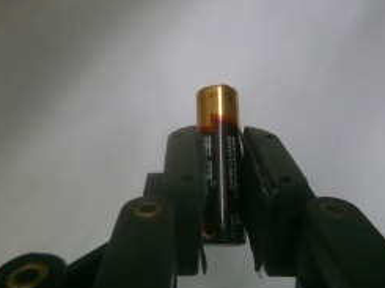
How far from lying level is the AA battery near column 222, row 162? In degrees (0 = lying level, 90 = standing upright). 11°.
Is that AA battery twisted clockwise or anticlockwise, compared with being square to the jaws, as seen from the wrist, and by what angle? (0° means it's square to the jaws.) 1° anticlockwise.
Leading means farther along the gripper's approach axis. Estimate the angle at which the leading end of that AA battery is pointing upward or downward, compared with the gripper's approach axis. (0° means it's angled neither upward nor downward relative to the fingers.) 64° up.
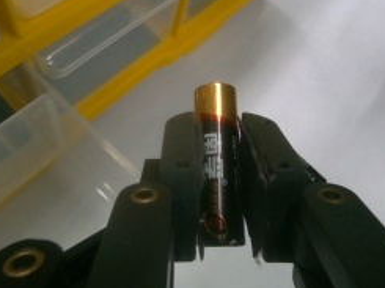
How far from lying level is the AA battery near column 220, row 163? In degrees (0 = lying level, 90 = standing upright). 8°.
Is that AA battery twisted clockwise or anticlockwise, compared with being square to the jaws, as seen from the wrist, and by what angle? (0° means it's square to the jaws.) 0°.
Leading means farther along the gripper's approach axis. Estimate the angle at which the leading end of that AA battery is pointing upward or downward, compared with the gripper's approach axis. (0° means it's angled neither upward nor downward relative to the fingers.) 56° up.
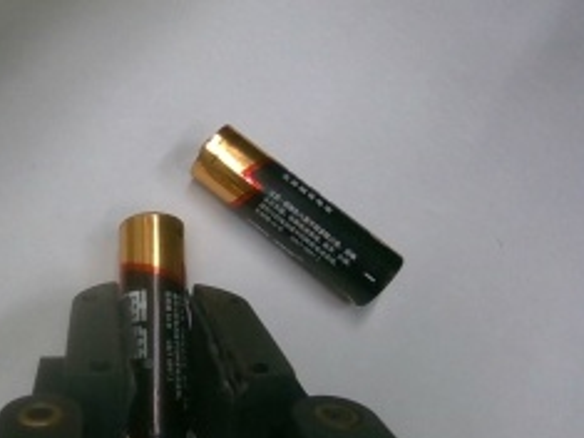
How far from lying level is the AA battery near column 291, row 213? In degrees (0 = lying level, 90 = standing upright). 2°.
